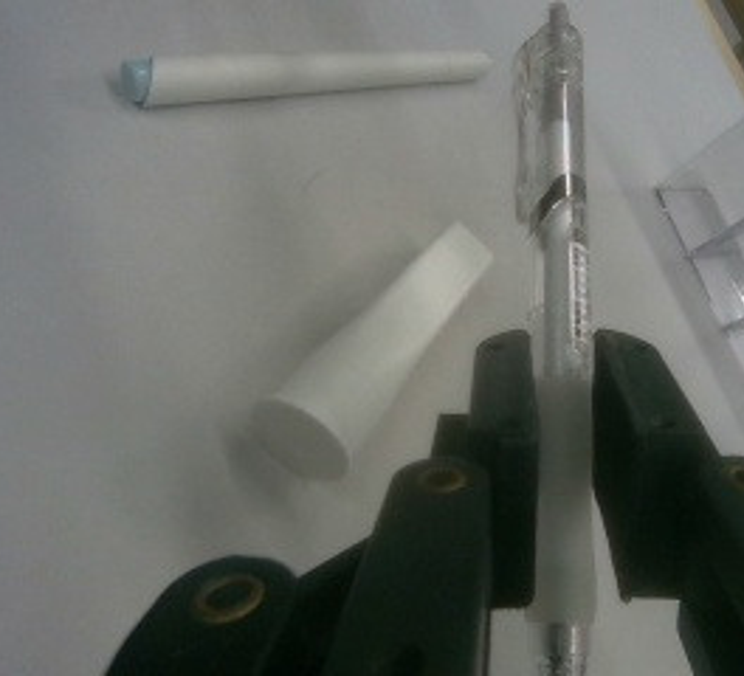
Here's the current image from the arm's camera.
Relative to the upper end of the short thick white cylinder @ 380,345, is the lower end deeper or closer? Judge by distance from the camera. closer
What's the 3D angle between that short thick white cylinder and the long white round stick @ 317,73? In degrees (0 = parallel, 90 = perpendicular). 20 degrees
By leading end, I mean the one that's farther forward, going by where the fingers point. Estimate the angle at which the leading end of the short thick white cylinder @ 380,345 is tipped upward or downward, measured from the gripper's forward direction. 22 degrees up
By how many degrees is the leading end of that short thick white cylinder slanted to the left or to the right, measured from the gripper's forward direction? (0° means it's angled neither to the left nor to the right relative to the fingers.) 23 degrees right
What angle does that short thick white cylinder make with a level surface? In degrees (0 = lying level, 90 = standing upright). 3 degrees
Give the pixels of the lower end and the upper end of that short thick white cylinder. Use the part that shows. 281,462 and 473,235
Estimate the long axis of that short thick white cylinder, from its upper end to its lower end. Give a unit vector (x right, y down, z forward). (-0.51, 0.60, -0.62)
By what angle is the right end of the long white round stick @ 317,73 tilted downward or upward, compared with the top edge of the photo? 3 degrees up
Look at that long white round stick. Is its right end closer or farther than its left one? farther
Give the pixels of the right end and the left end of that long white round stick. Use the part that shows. 489,64 and 121,83
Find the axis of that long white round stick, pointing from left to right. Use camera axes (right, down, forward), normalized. (0.75, -0.35, 0.56)
